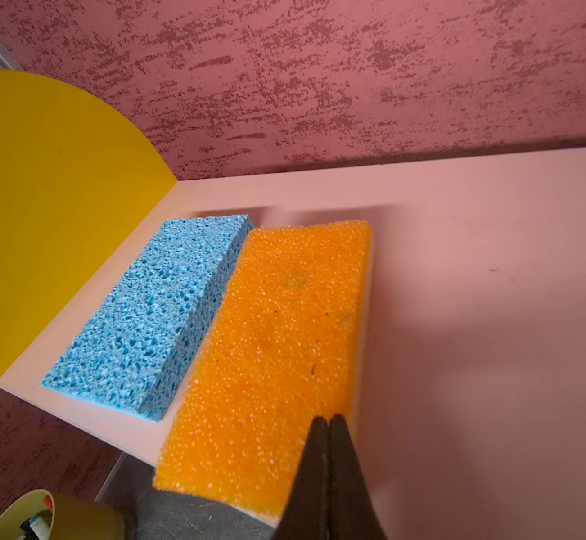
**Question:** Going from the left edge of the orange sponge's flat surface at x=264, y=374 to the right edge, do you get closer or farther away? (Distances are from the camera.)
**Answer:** Closer

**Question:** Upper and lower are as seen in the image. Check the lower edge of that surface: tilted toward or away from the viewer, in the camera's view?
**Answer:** Toward the viewer

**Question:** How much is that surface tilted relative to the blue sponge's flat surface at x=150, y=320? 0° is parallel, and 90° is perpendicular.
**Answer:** 1°

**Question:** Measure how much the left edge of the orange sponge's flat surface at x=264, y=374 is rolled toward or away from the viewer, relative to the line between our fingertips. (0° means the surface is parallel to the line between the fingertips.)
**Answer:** 16° away from the viewer

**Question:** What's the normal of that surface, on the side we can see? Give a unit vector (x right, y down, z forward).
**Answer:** [-0.34, -0.64, -0.68]

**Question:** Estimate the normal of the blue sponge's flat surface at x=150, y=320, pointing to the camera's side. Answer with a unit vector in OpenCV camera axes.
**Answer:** [-0.36, -0.63, -0.68]

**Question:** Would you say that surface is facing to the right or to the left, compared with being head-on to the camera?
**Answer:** To the left

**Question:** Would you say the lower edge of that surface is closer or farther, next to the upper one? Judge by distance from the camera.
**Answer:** Closer

